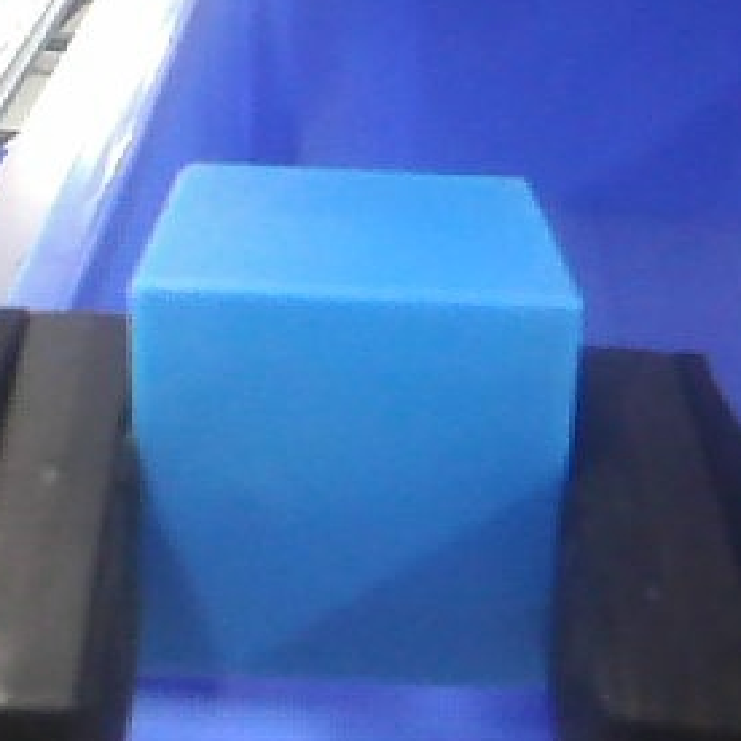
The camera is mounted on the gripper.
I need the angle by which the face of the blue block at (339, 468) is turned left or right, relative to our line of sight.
0°

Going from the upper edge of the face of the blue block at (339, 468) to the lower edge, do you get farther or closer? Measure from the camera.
Farther

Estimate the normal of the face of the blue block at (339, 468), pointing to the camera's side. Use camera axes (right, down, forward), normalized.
x=0.02, y=0.51, z=-0.86

